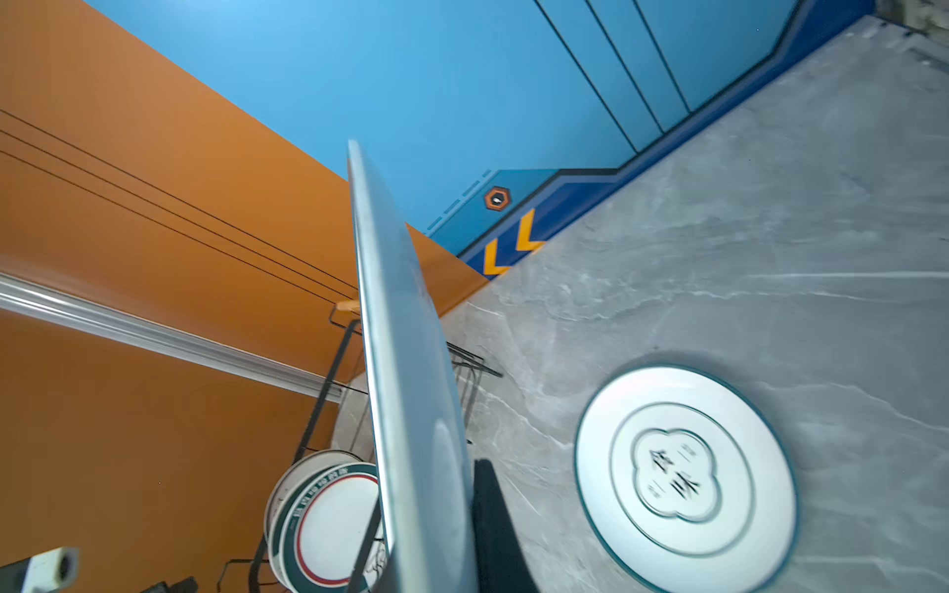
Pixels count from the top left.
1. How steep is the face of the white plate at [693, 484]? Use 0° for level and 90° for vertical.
2 deg
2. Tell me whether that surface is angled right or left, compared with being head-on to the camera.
Left
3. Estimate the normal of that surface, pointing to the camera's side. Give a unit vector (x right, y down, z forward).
x=-0.73, y=-0.42, z=-0.54
